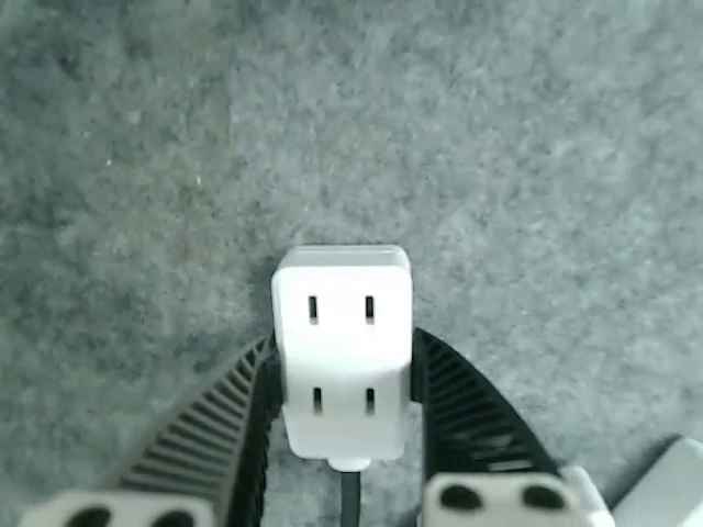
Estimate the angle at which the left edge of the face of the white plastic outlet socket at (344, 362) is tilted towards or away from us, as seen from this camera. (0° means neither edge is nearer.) away from us by 6 degrees
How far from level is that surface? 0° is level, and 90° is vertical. 9 degrees
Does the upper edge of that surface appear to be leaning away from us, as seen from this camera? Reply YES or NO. NO
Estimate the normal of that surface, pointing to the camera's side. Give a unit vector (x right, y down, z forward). x=-0.08, y=0.32, z=-0.94
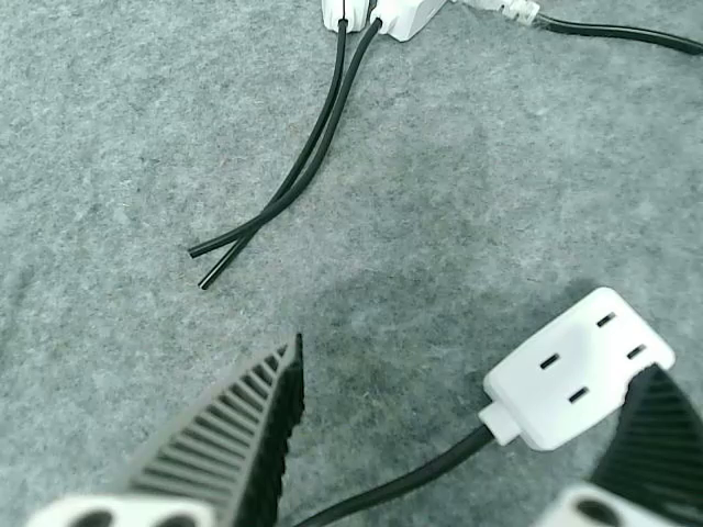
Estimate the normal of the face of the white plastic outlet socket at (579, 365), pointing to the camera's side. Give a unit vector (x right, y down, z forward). x=-0.14, y=-0.35, z=-0.93
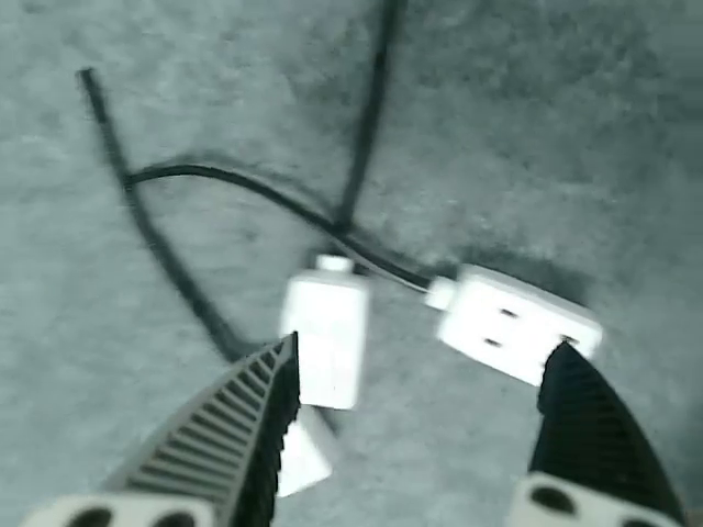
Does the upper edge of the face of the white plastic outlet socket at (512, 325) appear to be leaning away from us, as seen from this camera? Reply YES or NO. NO
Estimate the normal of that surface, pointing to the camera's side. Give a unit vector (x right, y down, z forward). x=-0.17, y=0.22, z=-0.96
